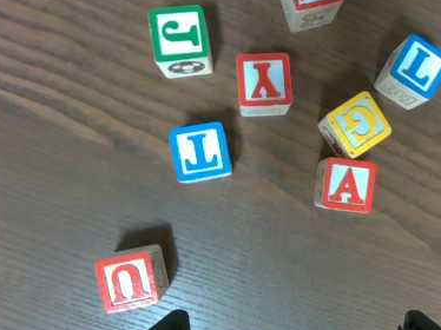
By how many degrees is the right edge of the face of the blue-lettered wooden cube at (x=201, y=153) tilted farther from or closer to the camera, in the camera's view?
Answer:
Closer by 7 deg
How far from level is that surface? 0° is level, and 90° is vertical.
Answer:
1 deg
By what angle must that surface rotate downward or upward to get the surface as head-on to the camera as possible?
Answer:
Turn it down by 5 deg
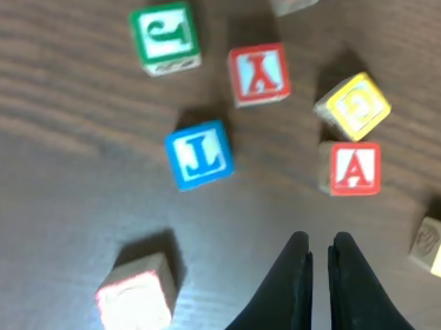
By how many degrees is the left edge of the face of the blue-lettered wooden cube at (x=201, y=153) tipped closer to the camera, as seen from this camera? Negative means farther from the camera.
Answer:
-3
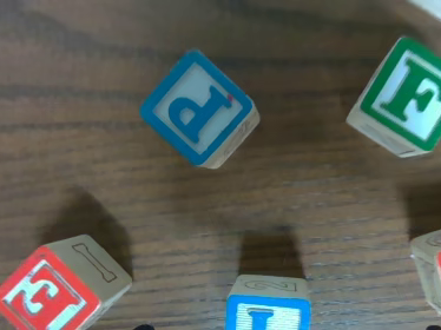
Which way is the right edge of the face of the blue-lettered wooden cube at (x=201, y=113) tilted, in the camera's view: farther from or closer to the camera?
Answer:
Closer
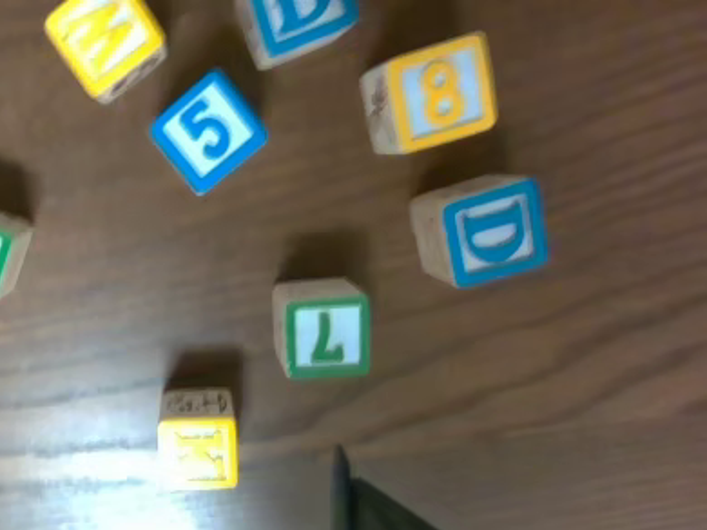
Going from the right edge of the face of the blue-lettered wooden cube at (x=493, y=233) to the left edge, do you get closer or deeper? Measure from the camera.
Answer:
Closer
